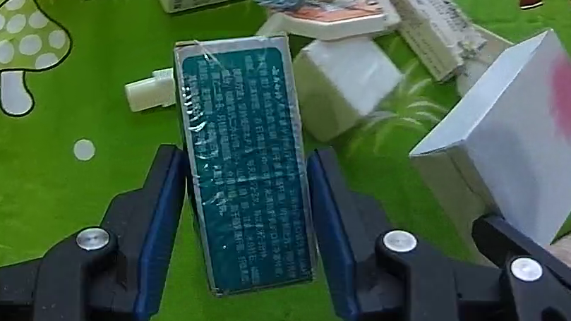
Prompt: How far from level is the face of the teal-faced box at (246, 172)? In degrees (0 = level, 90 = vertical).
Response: 20°

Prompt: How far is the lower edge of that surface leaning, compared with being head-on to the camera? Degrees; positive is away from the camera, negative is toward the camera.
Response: 7

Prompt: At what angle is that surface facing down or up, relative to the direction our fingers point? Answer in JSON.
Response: {"direction": "up", "degrees": 25}

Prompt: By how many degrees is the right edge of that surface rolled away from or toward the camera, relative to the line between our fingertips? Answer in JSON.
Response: {"direction": "away", "degrees": 7}

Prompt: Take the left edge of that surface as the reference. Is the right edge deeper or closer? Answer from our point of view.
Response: deeper

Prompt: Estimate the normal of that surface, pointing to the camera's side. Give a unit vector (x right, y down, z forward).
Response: [0.24, 0.09, -0.97]

